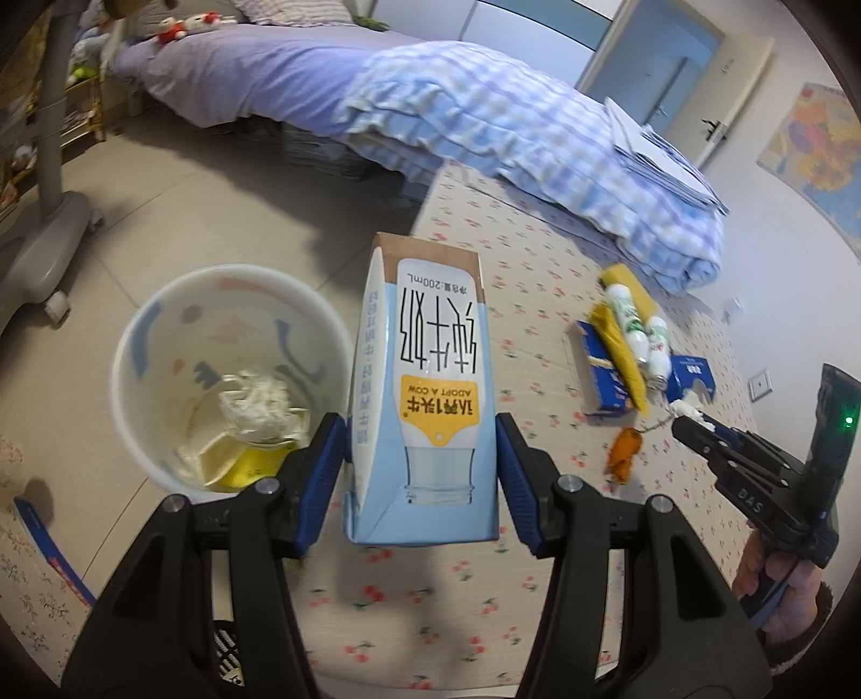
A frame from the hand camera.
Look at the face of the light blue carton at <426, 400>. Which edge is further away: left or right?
Right
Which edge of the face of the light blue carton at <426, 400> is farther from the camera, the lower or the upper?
Upper
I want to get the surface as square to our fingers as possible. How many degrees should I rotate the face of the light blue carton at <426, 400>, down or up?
Turn it down by 41 degrees
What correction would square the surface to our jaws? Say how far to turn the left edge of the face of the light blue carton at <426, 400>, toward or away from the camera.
Turn it away from the camera by 14 degrees
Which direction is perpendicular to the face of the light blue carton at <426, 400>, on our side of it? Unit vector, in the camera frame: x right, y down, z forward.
x=0.29, y=-0.39, z=-0.87
